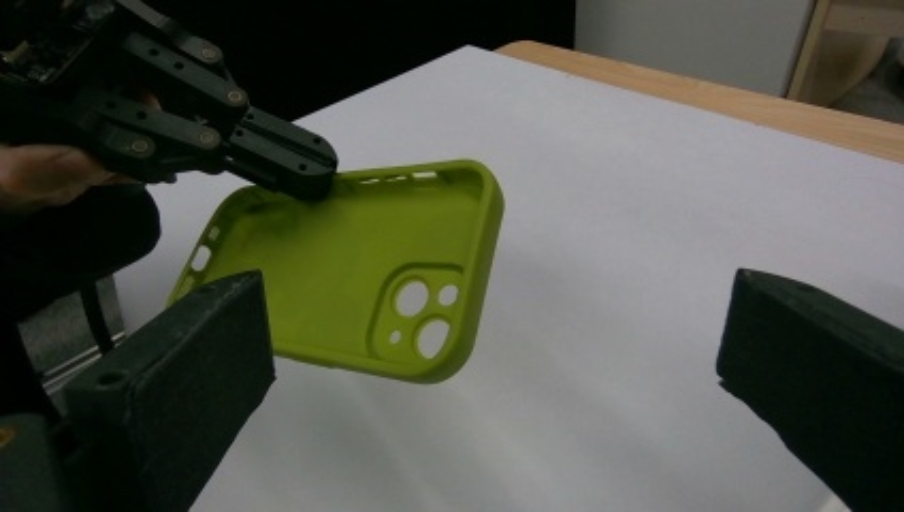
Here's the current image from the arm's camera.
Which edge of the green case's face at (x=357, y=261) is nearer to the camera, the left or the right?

The right edge.

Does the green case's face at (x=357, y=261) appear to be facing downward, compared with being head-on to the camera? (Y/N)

N

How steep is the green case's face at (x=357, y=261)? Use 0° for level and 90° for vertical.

25°.

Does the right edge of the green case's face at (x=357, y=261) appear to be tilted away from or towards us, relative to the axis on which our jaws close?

Towards us.

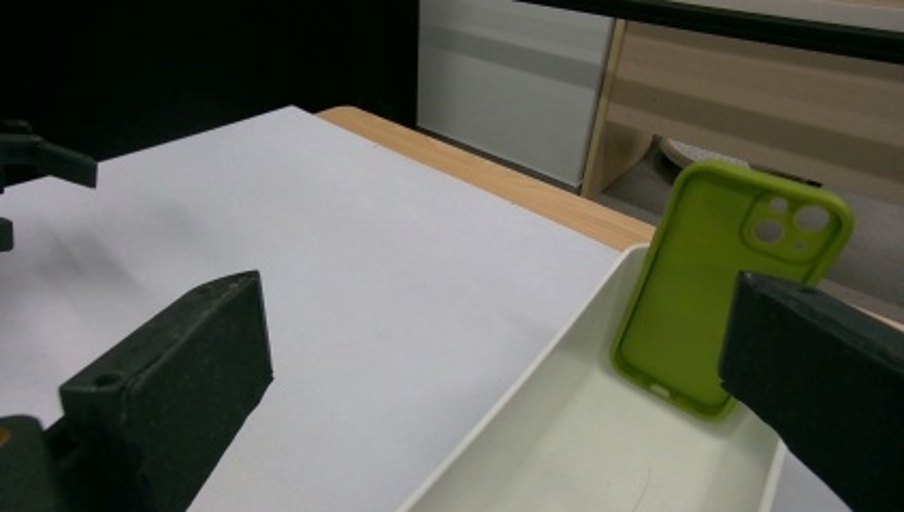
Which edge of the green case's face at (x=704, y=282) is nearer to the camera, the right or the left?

The right edge.

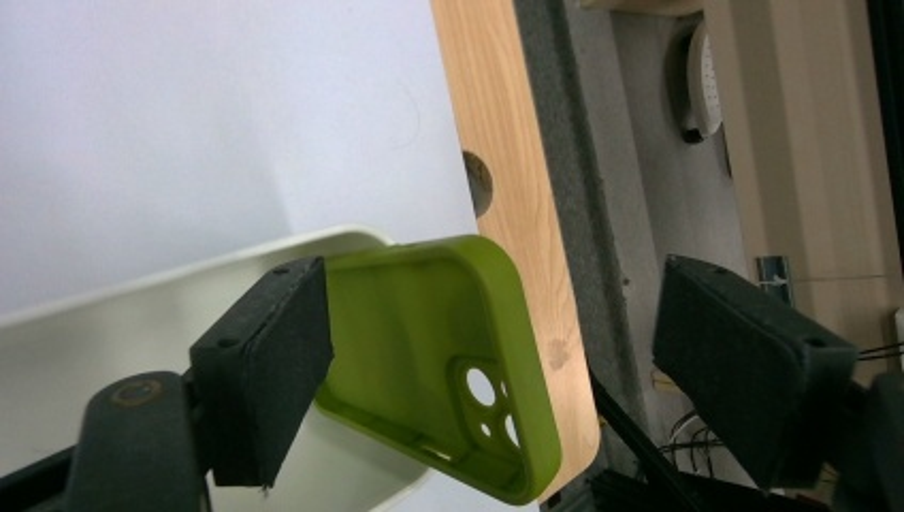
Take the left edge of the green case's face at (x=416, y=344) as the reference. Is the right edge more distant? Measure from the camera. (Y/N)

N

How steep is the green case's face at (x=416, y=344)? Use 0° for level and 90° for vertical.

86°.

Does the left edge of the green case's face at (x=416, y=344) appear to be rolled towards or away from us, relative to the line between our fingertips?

Away from us.

